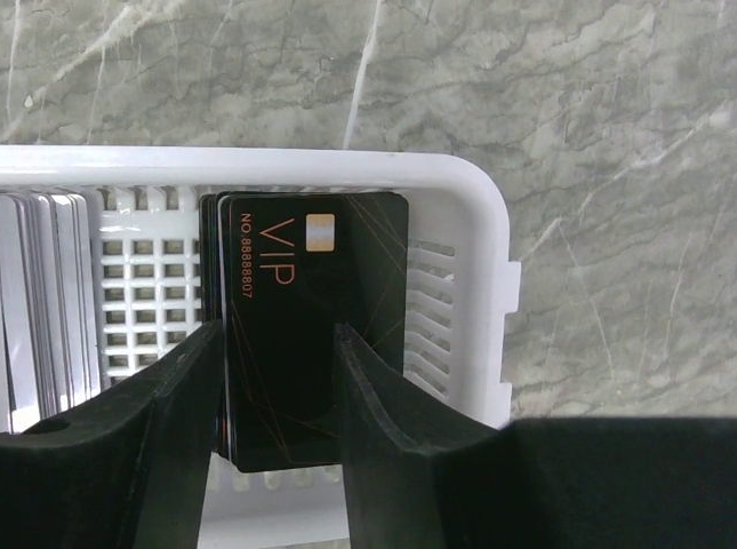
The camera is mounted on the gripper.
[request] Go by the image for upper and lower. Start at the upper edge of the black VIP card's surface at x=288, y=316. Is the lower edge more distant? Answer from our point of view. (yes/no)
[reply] Yes.
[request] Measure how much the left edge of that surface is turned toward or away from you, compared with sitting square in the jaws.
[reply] Toward me by 11°.
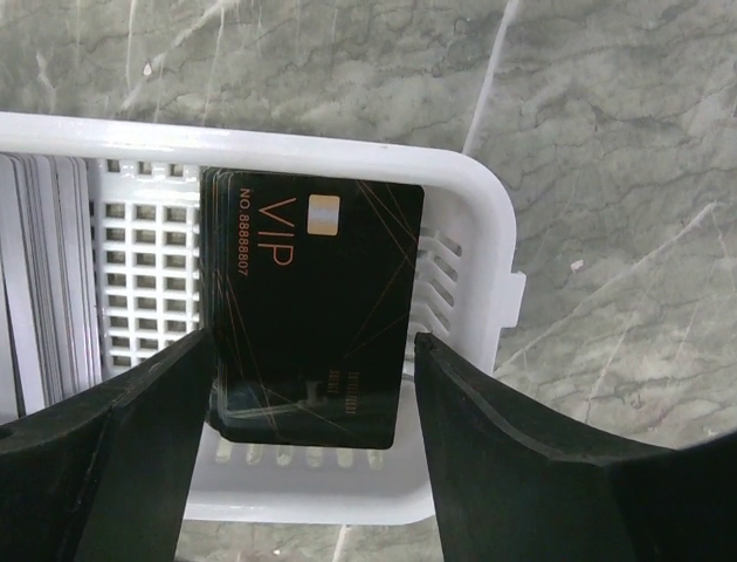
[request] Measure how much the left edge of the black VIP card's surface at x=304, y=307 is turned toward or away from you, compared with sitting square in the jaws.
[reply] Toward me by 1°.
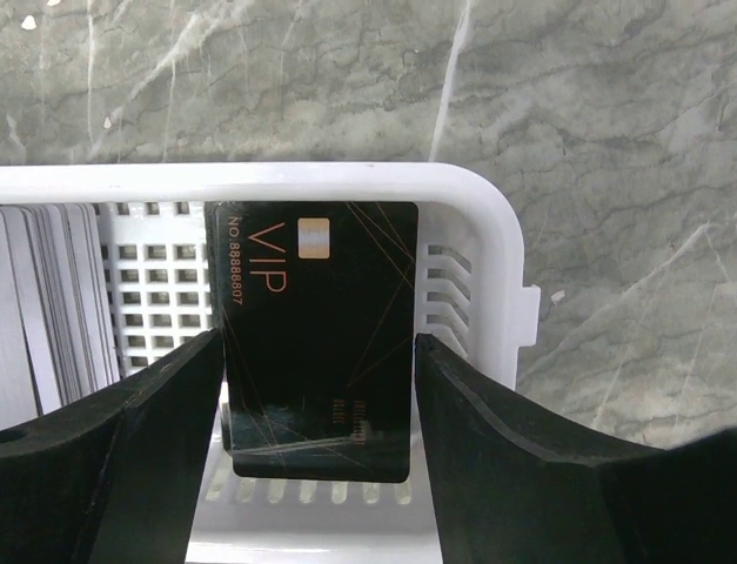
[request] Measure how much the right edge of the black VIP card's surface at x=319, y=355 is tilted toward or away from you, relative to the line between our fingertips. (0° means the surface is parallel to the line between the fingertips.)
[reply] Toward me by 6°.
